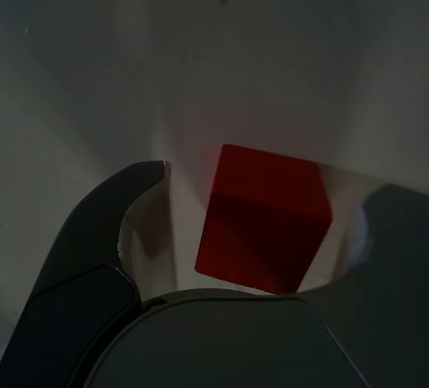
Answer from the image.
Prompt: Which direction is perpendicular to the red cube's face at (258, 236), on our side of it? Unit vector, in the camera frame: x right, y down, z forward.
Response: x=-0.13, y=0.43, z=-0.90

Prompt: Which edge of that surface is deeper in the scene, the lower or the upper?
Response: The lower edge.

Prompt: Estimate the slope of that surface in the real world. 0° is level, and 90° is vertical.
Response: 6 degrees.

